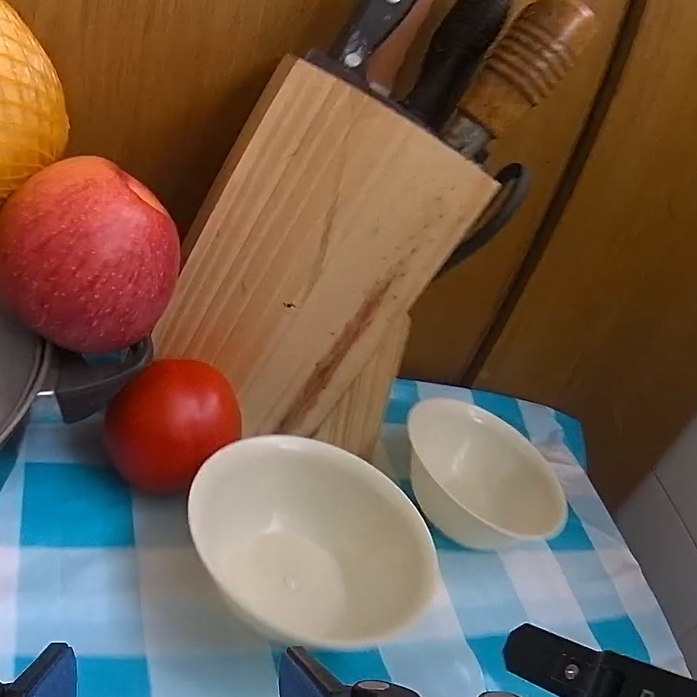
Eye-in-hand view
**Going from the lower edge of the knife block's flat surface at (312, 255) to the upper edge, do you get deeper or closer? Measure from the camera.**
Closer.

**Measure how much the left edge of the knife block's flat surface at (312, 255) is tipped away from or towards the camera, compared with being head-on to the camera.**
Towards the camera by 6°.

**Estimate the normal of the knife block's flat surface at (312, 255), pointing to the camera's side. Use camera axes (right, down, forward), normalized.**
(0.14, 0.51, -0.85)

